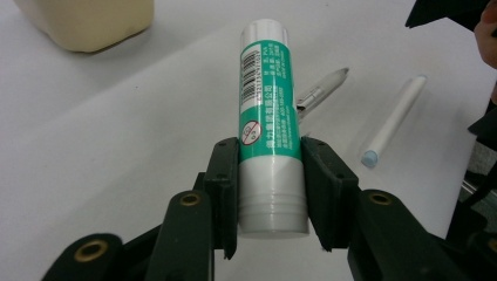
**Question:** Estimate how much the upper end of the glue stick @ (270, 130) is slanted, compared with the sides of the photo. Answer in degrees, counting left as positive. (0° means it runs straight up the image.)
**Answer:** 3

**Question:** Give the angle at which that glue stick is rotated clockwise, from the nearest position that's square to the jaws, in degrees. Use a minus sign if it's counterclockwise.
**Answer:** -1

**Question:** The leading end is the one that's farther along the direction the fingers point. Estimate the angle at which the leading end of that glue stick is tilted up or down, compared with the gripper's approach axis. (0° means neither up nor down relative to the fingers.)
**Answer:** Up by 48°.

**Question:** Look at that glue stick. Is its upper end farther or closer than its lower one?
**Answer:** Farther.

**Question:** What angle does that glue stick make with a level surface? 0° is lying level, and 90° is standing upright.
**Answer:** 5°.

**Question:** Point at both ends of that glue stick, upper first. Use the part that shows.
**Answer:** (264, 19) and (276, 237)

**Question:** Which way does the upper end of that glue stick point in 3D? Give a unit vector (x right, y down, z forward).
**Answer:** [-0.01, -0.91, 0.41]

